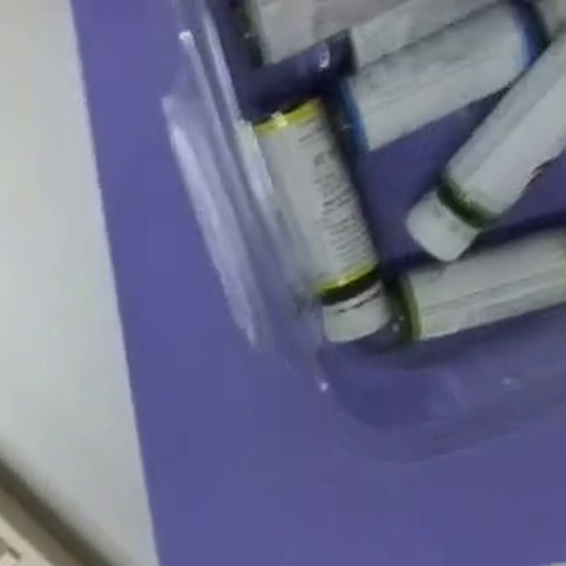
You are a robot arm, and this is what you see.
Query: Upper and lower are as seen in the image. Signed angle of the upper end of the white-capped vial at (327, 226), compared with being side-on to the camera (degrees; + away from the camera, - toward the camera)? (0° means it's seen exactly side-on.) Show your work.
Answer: Ends: upper (283, 109); lower (368, 339)
Axis, lower to upper (right, down, forward): [-0.37, -0.86, -0.34]
Result: -19
